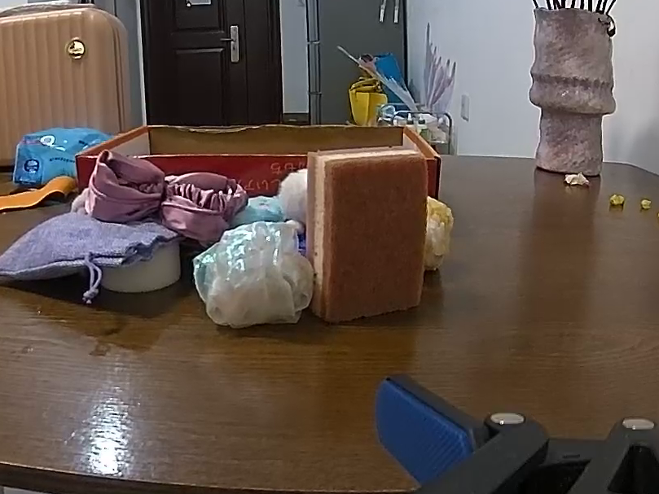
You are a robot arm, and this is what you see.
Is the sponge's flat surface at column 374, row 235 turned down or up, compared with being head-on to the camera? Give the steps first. Normal (right, down, forward): [0.42, 0.28, -0.86]
Result: Down.
